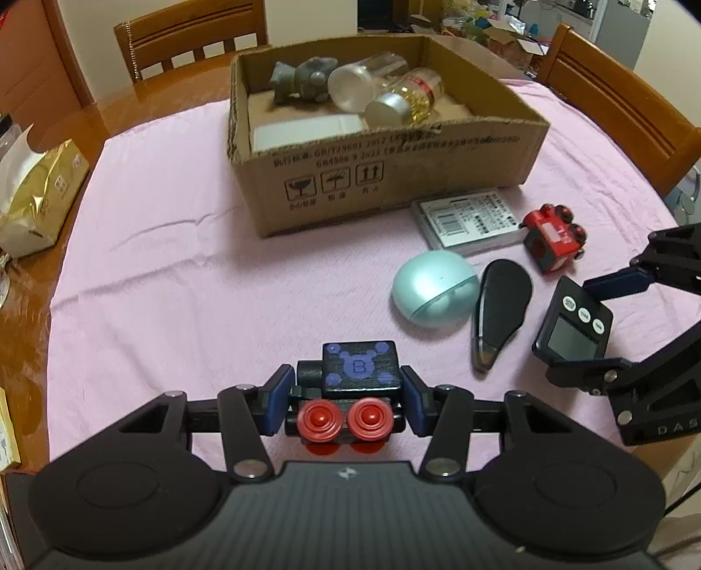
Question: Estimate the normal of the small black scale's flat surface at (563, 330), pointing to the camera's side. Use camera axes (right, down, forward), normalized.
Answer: x=-0.01, y=-0.52, z=-0.85

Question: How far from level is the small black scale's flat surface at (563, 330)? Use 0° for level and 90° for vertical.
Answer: 2 deg

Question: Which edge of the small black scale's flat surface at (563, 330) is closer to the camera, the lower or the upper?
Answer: the lower edge

